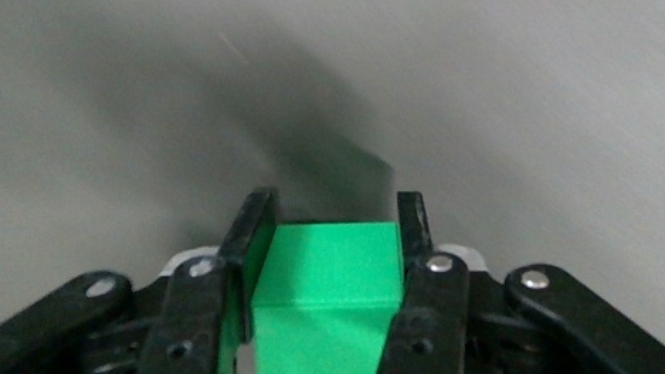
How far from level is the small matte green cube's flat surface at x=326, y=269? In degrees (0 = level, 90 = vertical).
83°.
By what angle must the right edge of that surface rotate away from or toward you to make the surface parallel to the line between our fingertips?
0°.
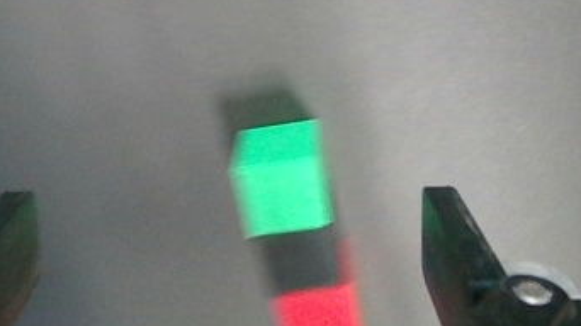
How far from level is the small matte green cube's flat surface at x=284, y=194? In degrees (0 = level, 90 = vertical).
7°.
